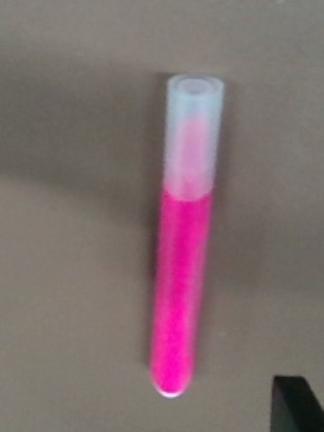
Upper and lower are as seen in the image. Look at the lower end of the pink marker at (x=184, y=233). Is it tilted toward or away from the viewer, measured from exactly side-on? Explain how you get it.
Ends: lower (x=170, y=396); upper (x=196, y=76)
Axis, upper to lower (right, down, forward): [-0.05, 0.79, 0.61]
Result: Away.
